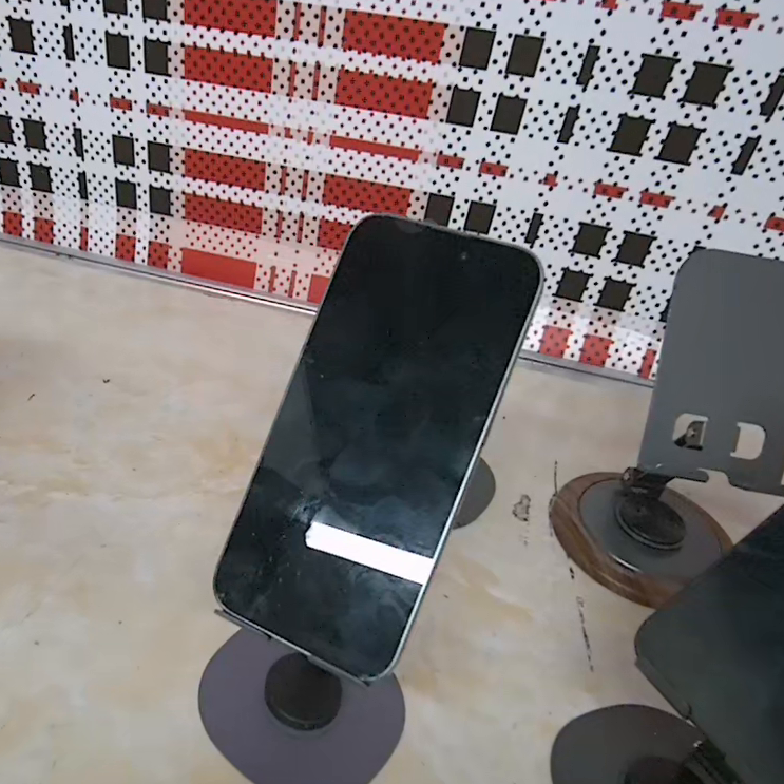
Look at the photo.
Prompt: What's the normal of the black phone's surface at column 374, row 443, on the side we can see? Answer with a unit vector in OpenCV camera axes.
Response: x=-0.14, y=-0.28, z=-0.95

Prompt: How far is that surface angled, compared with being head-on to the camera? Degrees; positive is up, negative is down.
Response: 13

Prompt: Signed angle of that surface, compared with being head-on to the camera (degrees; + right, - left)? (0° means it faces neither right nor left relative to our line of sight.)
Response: -10

